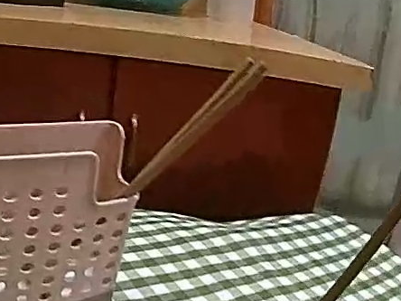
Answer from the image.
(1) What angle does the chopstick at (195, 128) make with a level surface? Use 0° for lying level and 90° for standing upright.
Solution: 54°
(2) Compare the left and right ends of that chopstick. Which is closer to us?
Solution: the right end
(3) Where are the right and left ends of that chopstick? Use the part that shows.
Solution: (260, 62) and (127, 192)
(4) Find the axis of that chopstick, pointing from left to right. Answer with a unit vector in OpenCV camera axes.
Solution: x=0.72, y=-0.64, z=-0.26
